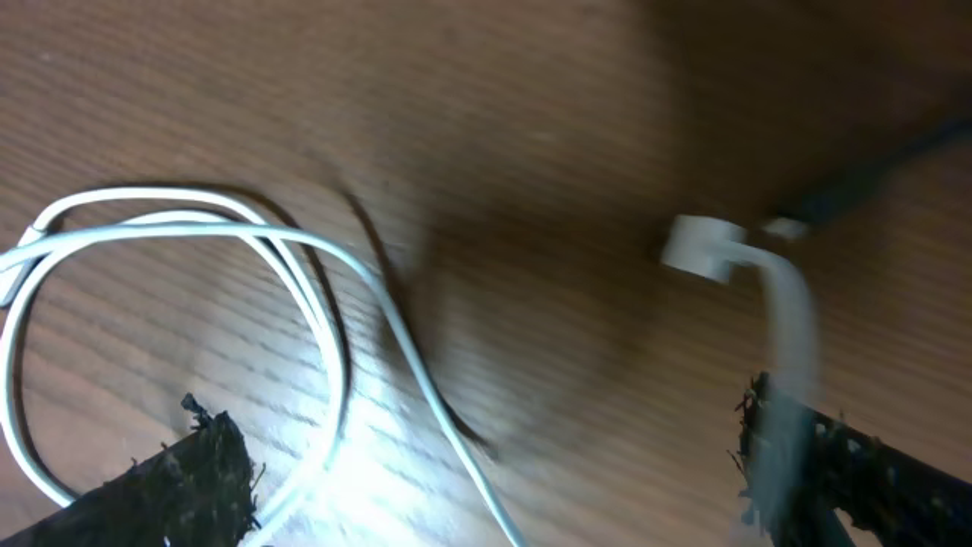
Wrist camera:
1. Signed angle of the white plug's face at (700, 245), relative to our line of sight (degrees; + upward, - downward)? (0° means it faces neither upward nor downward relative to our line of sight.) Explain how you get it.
Normal (right, down, forward): (-0.03, 0.07, -1.00)
Result: -1
